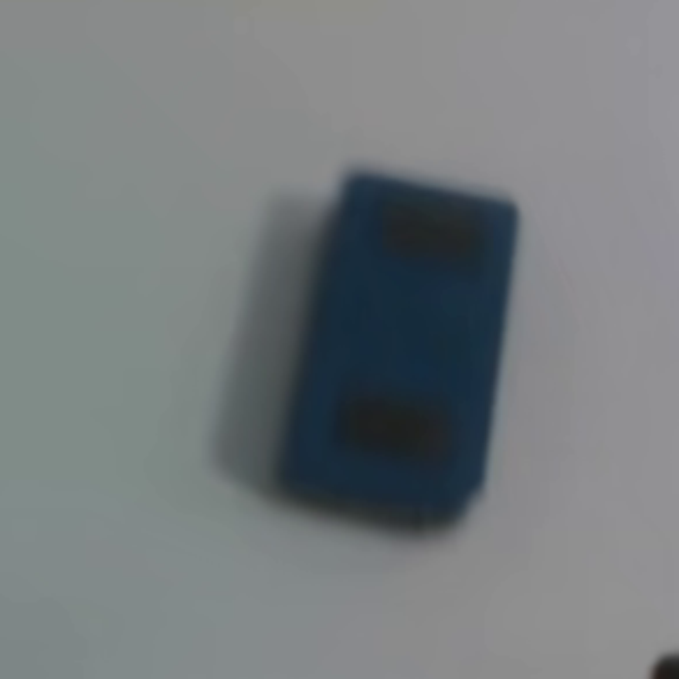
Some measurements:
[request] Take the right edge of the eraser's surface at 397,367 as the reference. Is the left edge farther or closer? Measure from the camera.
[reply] Closer
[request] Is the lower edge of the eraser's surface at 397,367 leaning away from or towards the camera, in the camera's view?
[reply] Towards the camera
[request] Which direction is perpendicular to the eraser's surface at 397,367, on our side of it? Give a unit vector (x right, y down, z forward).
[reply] [0.16, -0.39, -0.91]
